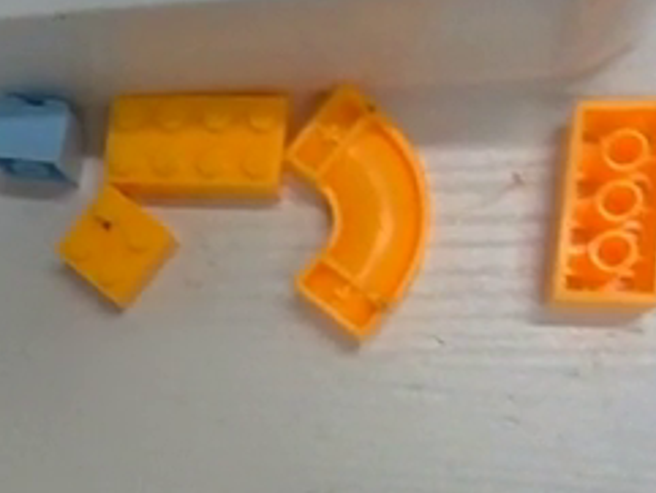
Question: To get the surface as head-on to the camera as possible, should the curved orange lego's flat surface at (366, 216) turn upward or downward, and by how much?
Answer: turn it 11 deg down

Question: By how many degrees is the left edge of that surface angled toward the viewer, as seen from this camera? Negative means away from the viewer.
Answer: 7

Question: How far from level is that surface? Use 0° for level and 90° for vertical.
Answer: 7 deg

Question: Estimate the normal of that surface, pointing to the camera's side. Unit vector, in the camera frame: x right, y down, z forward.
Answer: [0.09, -0.17, -0.98]

